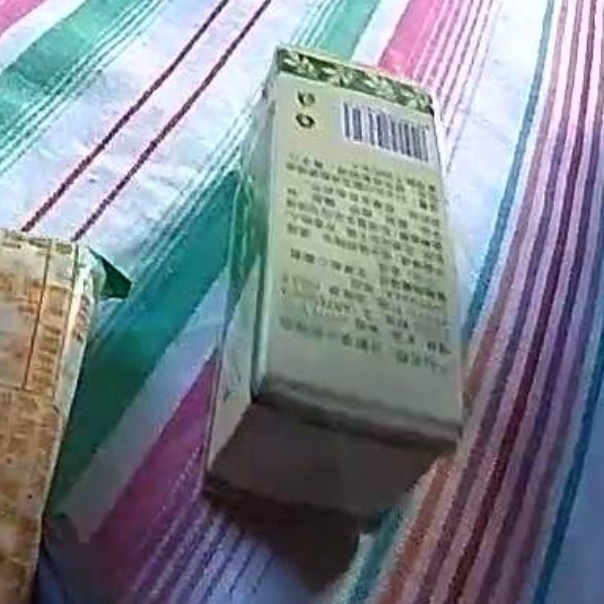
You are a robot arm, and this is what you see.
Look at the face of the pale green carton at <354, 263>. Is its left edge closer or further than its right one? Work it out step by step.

Normal (right, down, forward): x=0.33, y=-0.59, z=-0.74
Result: closer

